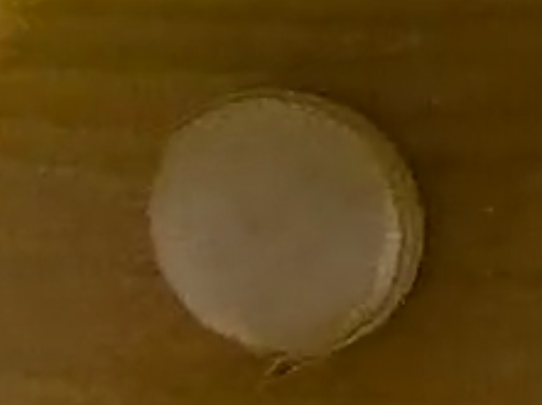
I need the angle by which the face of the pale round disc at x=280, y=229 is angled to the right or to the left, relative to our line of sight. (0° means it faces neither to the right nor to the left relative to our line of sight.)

27° to the left.

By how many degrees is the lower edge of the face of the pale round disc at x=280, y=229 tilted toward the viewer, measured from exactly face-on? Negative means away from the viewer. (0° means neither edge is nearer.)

-6

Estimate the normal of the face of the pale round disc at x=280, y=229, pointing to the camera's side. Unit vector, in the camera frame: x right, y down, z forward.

[-0.45, 0.08, -0.89]

